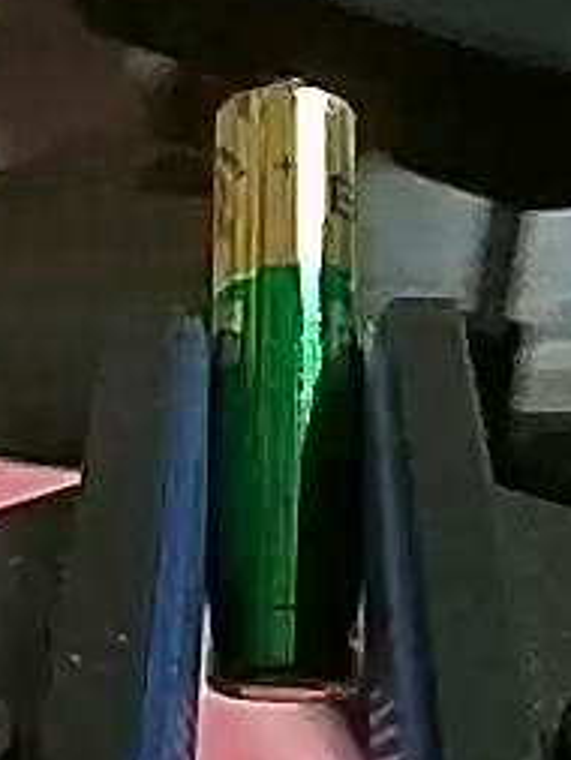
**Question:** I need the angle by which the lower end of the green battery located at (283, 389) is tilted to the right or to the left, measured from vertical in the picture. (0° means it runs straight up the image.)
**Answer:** right by 1°

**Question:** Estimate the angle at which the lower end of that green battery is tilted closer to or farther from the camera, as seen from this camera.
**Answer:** closer by 26°

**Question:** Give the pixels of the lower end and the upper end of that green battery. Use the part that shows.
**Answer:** (290, 695) and (275, 82)

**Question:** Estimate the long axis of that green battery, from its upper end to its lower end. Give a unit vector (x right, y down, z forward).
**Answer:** [0.02, 0.90, -0.43]

